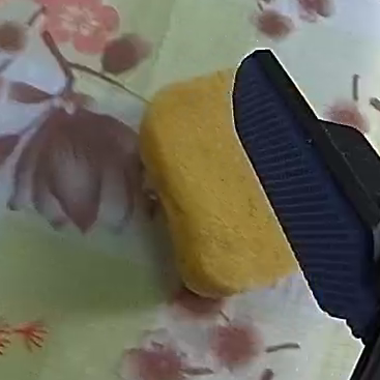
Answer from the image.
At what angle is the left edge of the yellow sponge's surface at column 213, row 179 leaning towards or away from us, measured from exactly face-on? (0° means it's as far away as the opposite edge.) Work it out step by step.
Normal (right, down, forward): (0.19, -0.28, -0.94)
Result: Towards by 13 deg
